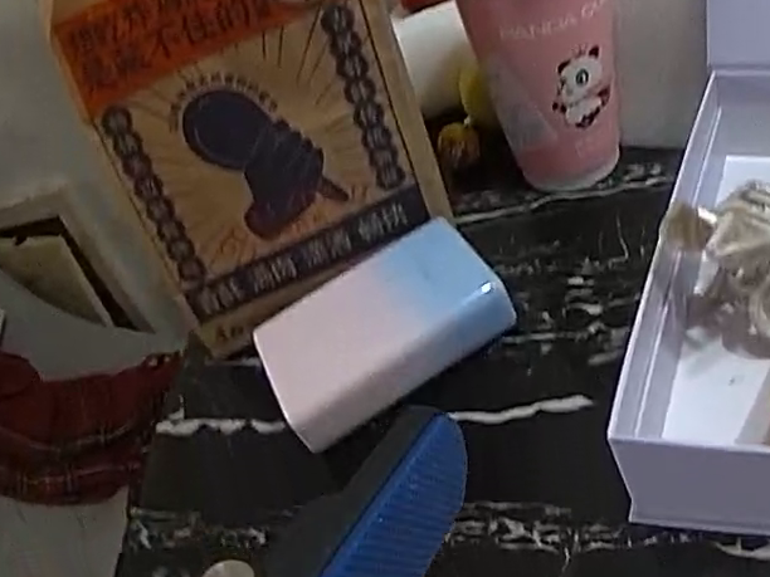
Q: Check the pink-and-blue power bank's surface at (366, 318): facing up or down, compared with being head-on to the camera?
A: Up.
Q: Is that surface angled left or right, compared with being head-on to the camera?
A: Left.
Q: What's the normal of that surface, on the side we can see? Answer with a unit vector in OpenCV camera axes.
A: (-0.36, -0.65, -0.67)
